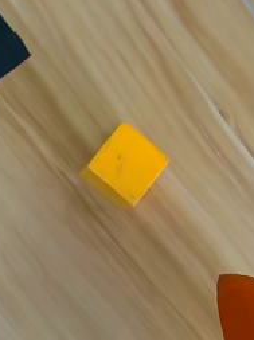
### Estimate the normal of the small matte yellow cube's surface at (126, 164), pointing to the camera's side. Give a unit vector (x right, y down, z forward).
x=0.26, y=-0.15, z=-0.95

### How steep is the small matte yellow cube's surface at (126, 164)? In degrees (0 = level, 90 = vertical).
1°

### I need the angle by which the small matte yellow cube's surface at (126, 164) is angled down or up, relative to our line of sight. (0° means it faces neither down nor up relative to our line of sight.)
9° up

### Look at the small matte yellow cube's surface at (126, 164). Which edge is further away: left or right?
the right edge

